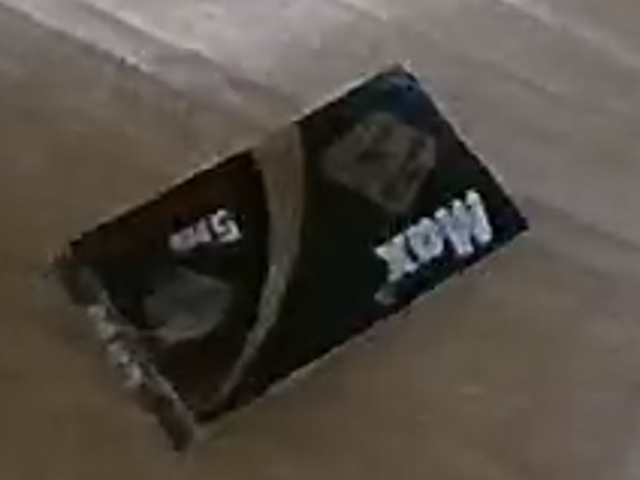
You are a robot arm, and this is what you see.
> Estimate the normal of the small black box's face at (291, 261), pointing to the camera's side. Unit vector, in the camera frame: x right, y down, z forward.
[0.15, -0.34, -0.93]
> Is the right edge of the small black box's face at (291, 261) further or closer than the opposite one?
Further
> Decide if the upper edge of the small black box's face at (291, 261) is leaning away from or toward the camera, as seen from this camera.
Away from the camera
